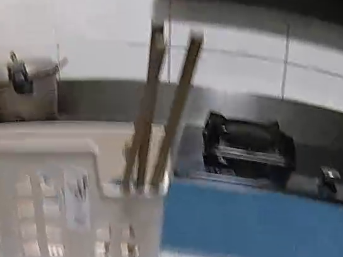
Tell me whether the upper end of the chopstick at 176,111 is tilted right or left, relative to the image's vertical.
Right.
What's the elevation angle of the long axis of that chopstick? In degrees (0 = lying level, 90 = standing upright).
65 degrees.
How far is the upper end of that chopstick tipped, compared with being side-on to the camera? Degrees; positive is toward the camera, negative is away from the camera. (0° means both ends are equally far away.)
36
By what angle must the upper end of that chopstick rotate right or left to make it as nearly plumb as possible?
Turn it left by 12 degrees.
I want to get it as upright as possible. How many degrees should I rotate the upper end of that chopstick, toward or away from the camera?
Turn it away from the camera by 23 degrees.
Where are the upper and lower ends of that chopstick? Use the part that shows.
199,33 and 153,190
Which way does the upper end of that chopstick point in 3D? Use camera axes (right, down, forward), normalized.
x=0.23, y=-0.77, z=-0.60
